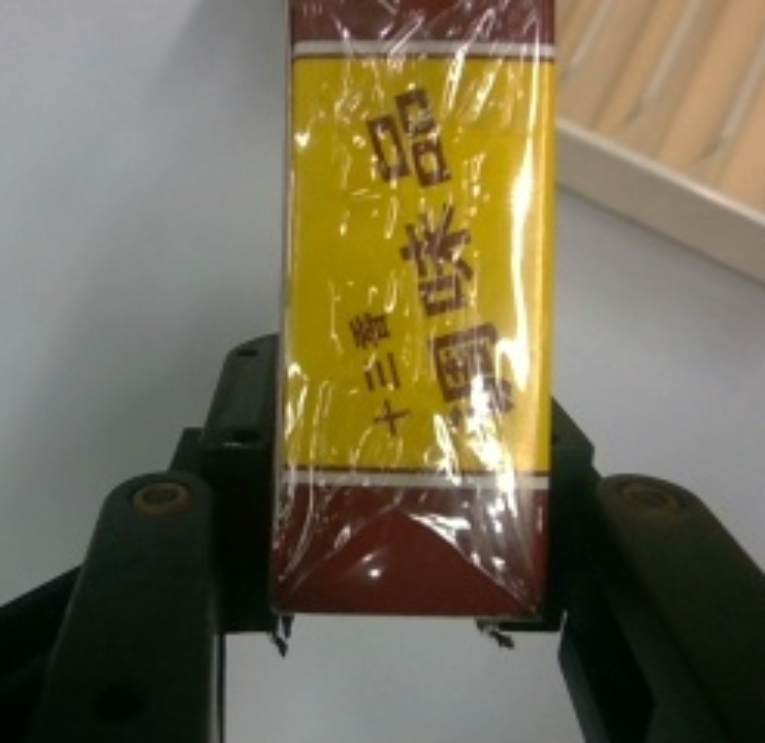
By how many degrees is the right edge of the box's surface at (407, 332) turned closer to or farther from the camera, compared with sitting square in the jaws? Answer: 2° closer to the camera
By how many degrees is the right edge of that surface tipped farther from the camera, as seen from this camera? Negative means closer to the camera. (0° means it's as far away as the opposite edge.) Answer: 6
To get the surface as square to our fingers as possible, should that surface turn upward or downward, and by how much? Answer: turn it 16° downward
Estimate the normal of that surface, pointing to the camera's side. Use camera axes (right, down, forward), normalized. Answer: [0.07, 0.03, -1.00]
